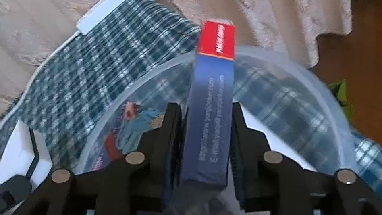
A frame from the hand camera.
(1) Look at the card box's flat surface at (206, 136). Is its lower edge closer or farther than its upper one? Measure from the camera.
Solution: closer
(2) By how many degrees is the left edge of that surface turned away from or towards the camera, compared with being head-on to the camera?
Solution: towards the camera by 6 deg
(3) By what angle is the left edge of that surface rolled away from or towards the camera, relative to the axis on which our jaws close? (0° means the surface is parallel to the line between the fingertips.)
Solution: towards the camera by 4 deg
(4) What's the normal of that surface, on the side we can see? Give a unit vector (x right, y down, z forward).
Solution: [0.04, -0.38, -0.92]
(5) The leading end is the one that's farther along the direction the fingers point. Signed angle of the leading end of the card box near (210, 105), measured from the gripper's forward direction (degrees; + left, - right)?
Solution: -7
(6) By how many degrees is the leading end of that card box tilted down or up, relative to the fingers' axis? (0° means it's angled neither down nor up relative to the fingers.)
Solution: up by 36 deg
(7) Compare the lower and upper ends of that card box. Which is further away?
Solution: the upper end
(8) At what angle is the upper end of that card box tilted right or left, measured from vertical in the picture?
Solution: right by 5 deg
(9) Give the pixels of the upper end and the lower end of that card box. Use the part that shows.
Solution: (217, 20) and (202, 188)
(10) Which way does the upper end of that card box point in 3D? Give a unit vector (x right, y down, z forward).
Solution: [0.12, -0.90, 0.42]
